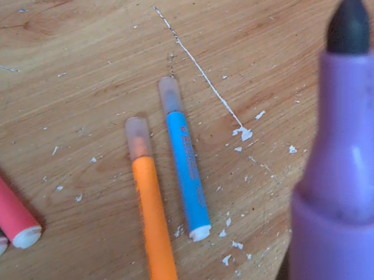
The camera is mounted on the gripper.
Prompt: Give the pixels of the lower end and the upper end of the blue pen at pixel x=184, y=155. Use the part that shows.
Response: x=202, y=238 and x=166, y=77

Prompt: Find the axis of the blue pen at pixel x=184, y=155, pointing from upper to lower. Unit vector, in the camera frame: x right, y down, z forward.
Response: [0.23, 0.86, -0.45]

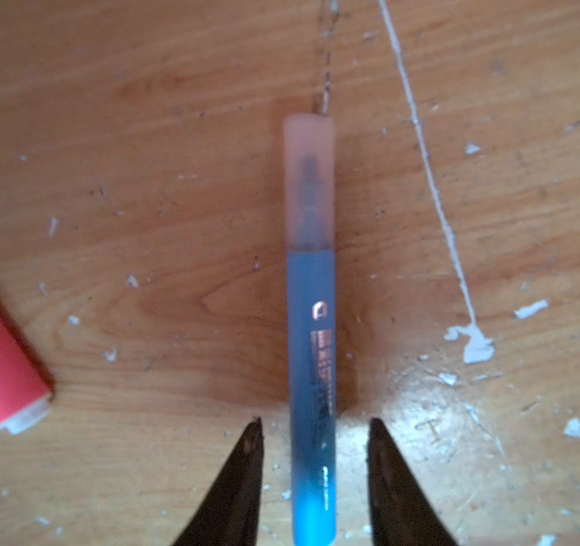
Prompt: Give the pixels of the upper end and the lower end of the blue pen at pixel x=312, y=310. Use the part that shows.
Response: x=310, y=114 and x=315, y=545

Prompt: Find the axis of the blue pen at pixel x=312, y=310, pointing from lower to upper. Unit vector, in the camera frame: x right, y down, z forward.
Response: [-0.02, -0.99, -0.10]

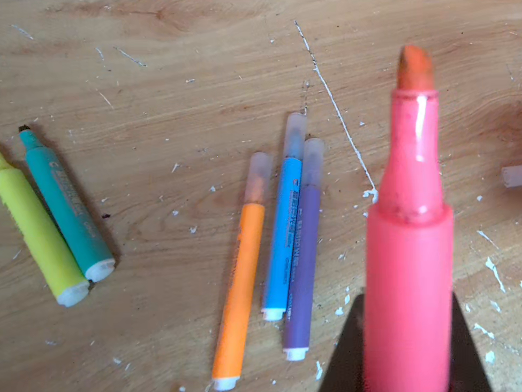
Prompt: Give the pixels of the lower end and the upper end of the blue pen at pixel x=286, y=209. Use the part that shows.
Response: x=273, y=320 and x=297, y=113

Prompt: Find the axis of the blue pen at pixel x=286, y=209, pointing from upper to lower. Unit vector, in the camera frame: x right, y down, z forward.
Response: [-0.11, 0.95, -0.29]

